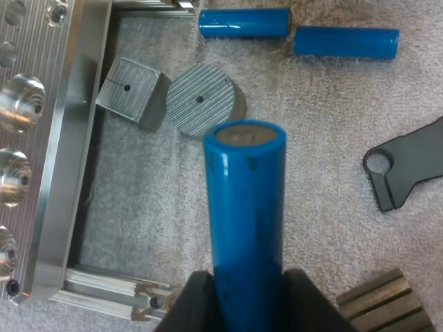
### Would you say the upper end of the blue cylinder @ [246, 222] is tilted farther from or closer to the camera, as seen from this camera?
closer

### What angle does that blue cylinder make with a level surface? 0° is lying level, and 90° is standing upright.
34 degrees

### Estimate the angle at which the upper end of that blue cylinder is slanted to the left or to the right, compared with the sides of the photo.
2 degrees left

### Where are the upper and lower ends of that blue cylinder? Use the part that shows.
[243, 120] and [249, 331]

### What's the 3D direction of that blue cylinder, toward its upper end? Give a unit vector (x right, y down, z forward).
x=-0.05, y=-0.89, z=-0.45

